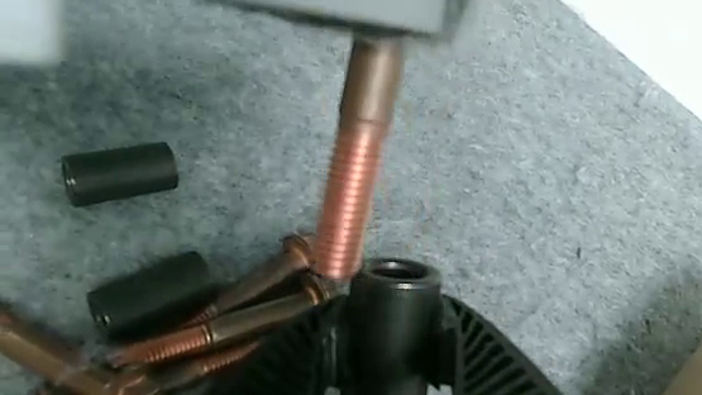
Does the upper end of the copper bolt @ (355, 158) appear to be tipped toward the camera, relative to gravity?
nope
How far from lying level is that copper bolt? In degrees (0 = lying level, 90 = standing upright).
51 degrees
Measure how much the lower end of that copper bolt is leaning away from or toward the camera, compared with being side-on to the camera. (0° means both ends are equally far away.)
away from the camera by 8 degrees
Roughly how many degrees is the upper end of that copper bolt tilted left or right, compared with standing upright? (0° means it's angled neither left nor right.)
left by 17 degrees
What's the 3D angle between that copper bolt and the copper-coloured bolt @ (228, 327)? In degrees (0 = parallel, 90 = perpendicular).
76 degrees
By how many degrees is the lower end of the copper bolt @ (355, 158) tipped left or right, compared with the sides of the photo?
left by 12 degrees
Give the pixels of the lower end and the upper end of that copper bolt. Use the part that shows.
(330, 279) and (380, 35)
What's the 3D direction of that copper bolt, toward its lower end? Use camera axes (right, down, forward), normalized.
[-0.20, 0.96, 0.20]
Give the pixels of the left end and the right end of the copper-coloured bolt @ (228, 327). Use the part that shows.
(109, 367) and (332, 293)
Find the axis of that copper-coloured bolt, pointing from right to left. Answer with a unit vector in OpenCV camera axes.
[-0.83, 0.18, -0.53]
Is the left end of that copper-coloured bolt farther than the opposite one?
nope
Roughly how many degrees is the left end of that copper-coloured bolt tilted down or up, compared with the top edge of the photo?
down by 19 degrees
